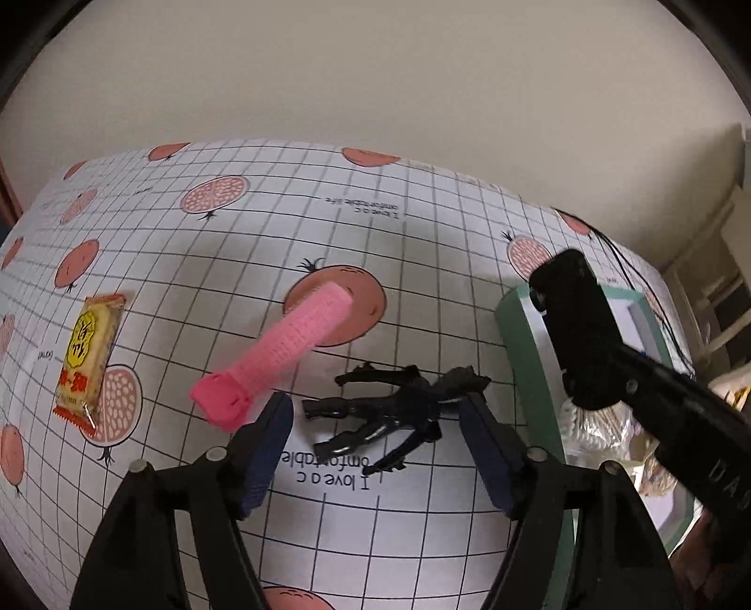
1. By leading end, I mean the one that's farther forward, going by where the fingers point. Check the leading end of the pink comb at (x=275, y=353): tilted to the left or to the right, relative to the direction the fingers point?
right
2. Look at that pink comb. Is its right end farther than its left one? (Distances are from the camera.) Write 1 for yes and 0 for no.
1
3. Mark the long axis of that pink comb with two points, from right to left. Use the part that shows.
(x=347, y=291) and (x=206, y=418)
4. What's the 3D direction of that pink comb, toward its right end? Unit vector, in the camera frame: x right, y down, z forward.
x=0.60, y=-0.57, z=0.56
